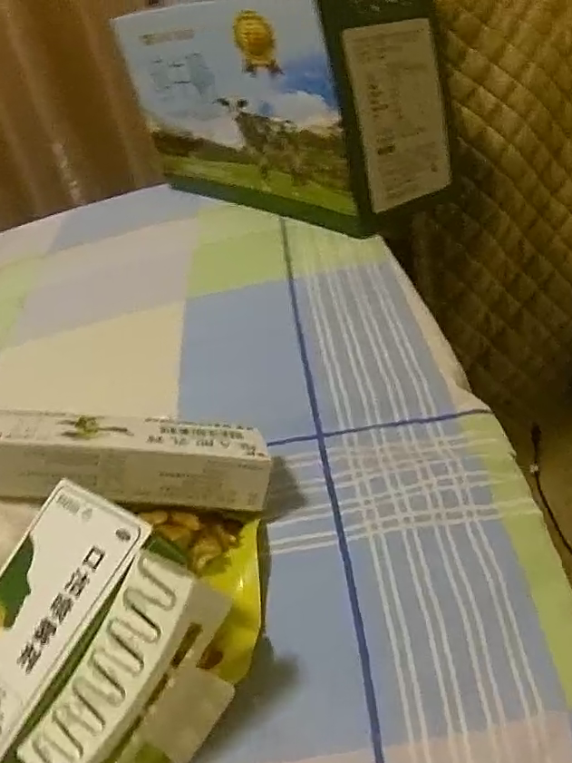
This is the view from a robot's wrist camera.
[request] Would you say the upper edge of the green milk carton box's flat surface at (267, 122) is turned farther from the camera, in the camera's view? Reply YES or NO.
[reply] NO
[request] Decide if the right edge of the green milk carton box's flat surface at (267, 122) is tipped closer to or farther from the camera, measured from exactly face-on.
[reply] closer
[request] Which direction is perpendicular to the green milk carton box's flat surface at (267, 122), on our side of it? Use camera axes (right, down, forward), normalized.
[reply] x=-0.75, y=0.47, z=-0.46
